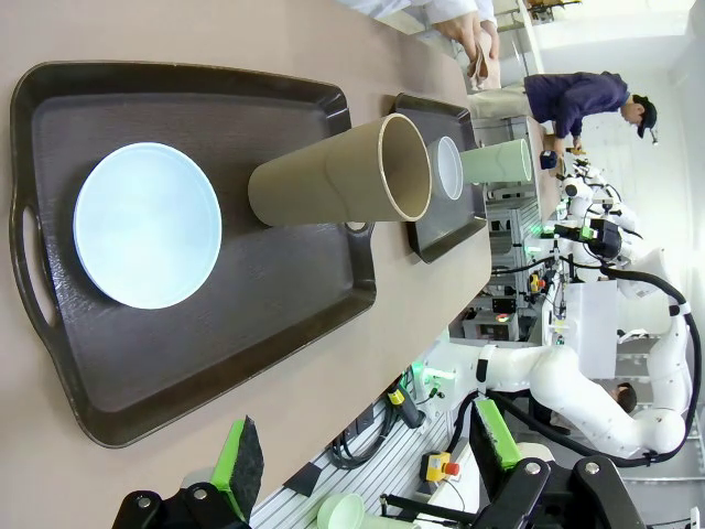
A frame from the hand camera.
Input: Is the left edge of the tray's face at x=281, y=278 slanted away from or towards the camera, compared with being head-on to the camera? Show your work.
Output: Normal (right, down, forward): (0.81, -0.03, -0.59)
Result: towards the camera
